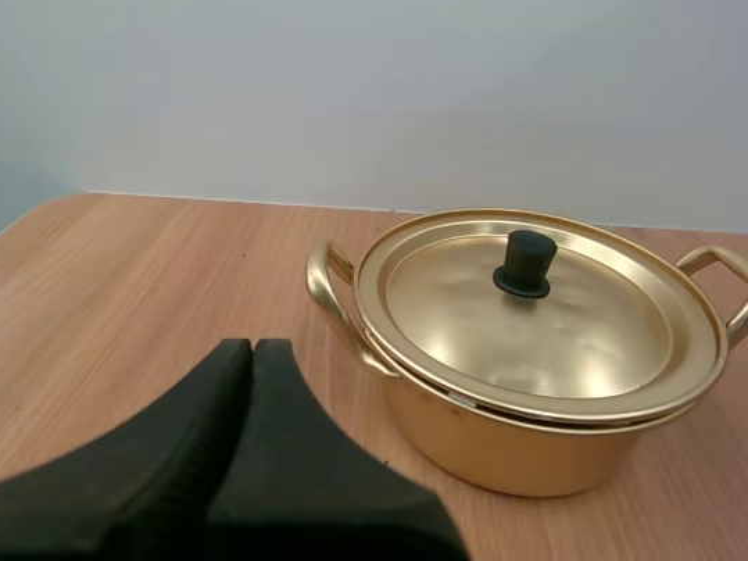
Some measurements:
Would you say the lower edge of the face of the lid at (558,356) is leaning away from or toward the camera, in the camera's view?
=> toward the camera
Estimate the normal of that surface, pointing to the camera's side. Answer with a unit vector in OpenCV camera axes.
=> x=0.03, y=-0.81, z=-0.59
